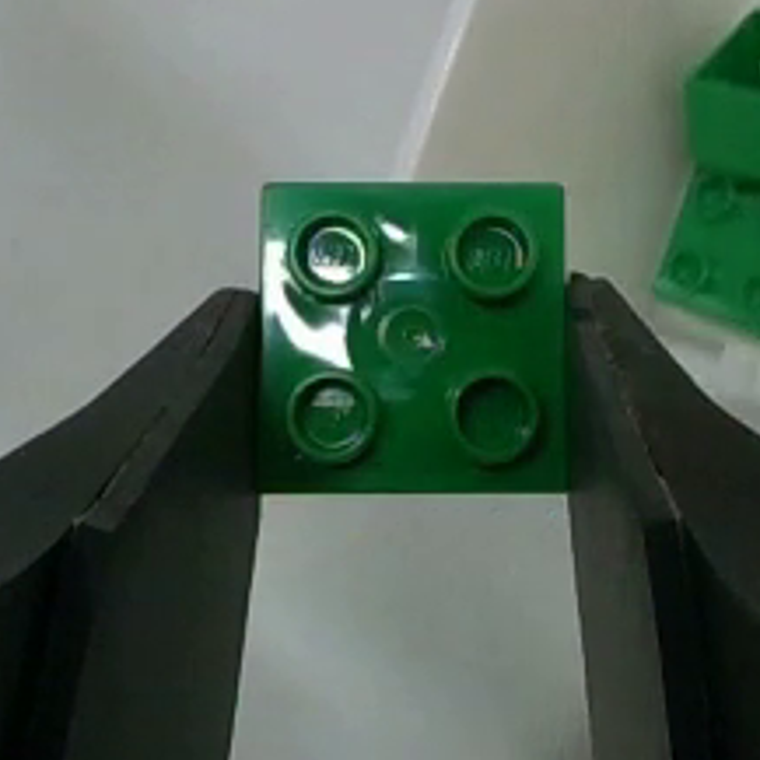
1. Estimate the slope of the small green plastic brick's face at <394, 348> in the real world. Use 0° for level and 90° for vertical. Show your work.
Normal (right, down, forward): [-0.03, 0.05, -1.00]
Up: [-0.51, -0.10, -0.86]
Result: 30 degrees.
